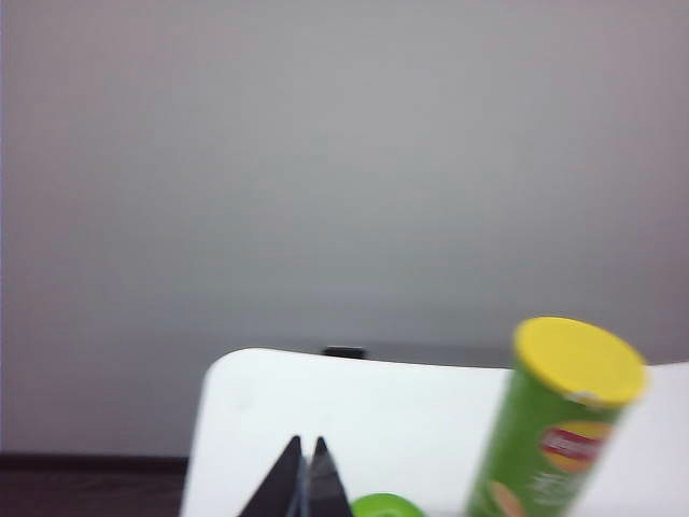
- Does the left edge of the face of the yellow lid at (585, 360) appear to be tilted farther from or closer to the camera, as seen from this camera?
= Closer to the camera
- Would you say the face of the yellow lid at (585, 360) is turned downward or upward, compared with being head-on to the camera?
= Upward
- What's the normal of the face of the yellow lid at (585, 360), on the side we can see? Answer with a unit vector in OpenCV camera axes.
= [0.07, -0.86, -0.51]
